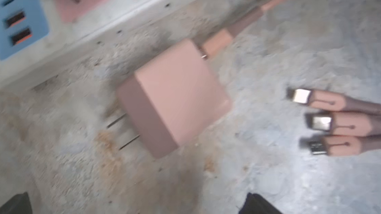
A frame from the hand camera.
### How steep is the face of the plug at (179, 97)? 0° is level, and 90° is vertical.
8°

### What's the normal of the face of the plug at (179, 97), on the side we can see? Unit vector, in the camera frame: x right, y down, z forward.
(0.15, 0.02, -0.99)

